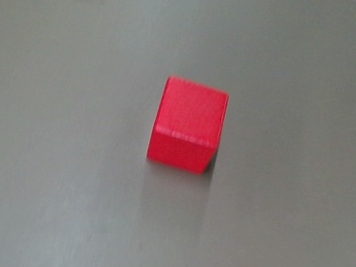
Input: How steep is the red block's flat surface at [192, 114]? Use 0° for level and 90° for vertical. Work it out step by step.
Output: Normal (right, down, forward): x=0.17, y=-0.47, z=-0.86
Up: x=0.19, y=-0.50, z=-0.84
Result: 3 degrees
